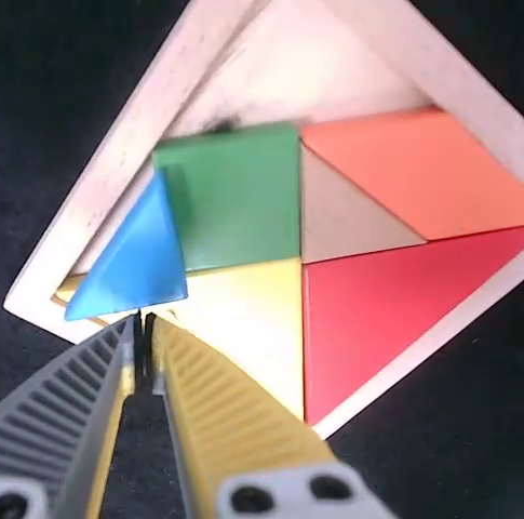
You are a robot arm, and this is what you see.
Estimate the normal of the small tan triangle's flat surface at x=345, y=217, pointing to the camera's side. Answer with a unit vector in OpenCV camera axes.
(0.20, 0.54, -0.82)
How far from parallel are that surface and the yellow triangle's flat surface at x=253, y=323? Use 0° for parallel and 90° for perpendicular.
0°.
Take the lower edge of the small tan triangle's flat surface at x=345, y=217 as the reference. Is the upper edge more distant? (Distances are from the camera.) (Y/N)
N
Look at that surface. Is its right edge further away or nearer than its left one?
Further away.
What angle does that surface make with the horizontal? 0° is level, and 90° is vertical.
1°.
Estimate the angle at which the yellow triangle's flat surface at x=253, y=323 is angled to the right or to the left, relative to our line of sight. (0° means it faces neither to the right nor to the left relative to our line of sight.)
To the right by 14°.
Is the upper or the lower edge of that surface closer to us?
The upper edge.
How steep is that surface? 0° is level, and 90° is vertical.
1°.
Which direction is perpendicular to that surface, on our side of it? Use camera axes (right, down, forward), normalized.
(0.21, 0.54, -0.82)
